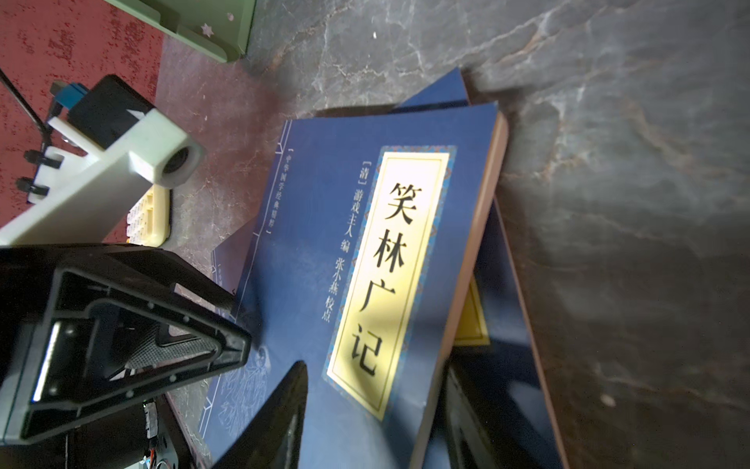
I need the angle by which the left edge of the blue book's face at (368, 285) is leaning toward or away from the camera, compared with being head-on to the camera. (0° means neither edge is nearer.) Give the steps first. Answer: Normal (right, down, forward): [-0.61, -0.17, -0.77]
Result: 39° away from the camera
